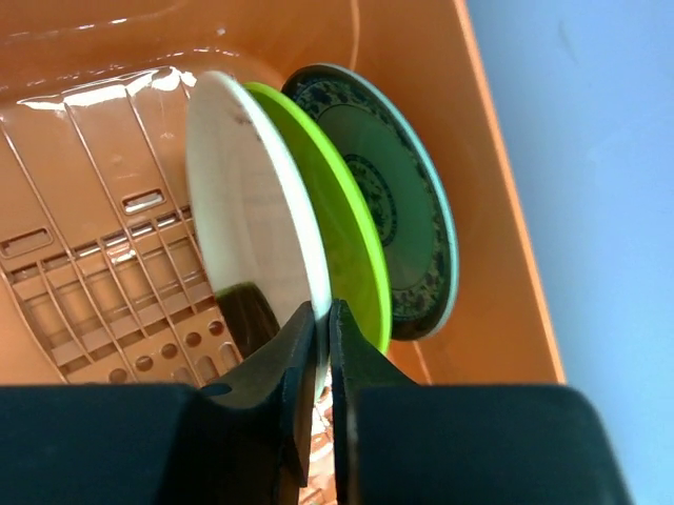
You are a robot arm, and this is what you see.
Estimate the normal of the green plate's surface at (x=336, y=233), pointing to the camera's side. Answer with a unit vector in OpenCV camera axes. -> [-0.77, 0.37, -0.52]
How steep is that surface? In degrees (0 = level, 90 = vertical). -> 81 deg
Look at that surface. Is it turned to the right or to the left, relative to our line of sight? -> left
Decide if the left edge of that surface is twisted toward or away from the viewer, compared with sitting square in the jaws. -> away
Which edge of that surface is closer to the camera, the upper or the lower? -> upper
